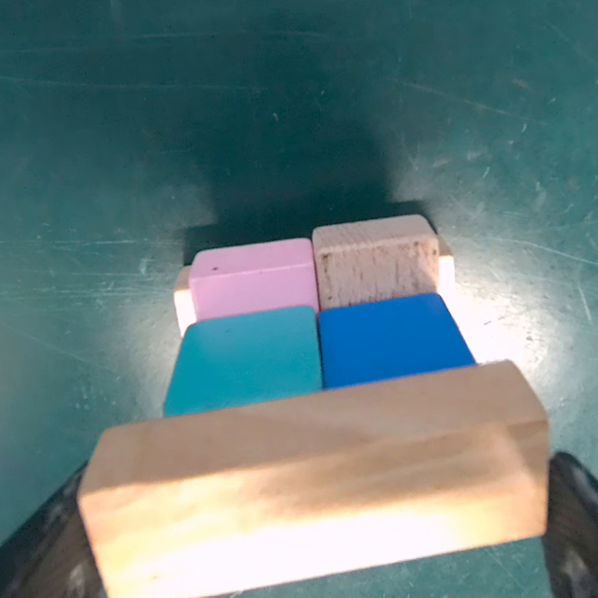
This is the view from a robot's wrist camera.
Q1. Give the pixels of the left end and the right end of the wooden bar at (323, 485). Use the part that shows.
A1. (76, 536) and (552, 437)

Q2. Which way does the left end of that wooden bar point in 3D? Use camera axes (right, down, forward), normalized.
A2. x=-0.99, y=0.16, z=0.03

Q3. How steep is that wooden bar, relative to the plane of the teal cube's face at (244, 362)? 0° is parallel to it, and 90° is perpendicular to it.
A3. 2°

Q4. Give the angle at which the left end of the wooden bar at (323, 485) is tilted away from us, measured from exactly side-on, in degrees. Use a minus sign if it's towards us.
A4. 2

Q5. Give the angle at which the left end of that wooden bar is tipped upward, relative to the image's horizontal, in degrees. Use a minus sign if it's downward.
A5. -12

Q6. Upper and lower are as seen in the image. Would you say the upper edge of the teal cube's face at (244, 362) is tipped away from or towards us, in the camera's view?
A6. Away

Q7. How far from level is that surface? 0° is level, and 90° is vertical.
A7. 84°

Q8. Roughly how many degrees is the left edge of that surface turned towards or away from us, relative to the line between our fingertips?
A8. Away by 5°

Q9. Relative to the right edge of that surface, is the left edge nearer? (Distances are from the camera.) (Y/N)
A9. N

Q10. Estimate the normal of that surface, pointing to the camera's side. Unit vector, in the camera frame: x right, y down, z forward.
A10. x=-0.12, y=-0.80, z=-0.58

